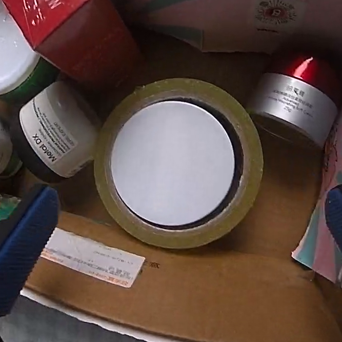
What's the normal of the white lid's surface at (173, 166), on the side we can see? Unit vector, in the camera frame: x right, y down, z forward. [-0.19, 0.00, -0.98]
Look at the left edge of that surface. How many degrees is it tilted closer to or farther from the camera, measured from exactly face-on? 10° farther from the camera.
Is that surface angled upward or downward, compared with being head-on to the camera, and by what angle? 1° upward.
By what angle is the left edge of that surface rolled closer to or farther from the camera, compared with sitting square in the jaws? 8° farther from the camera.
